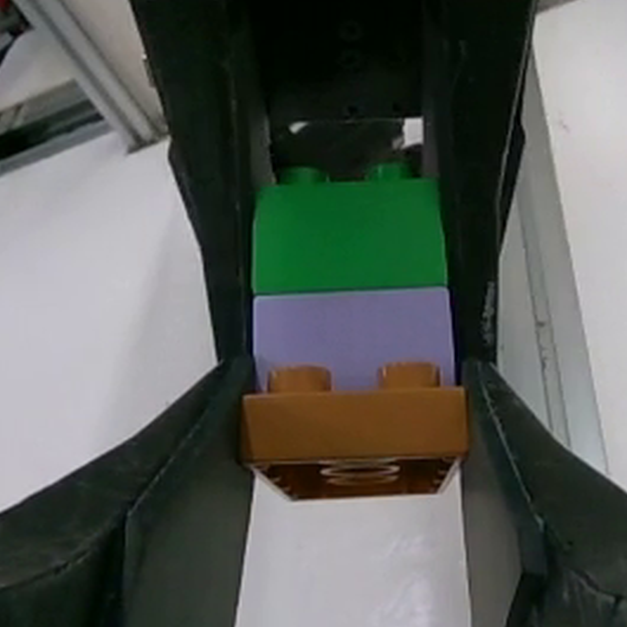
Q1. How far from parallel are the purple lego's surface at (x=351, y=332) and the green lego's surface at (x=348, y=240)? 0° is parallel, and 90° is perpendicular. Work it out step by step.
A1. Normal (right, down, forward): x=-0.09, y=-0.33, z=-0.94
Other normal: x=-0.09, y=-0.37, z=-0.92
Result: 3°

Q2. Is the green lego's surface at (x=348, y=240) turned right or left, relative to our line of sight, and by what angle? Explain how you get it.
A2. Normal (right, down, forward): x=-0.09, y=-0.37, z=-0.92
Result: left by 4°

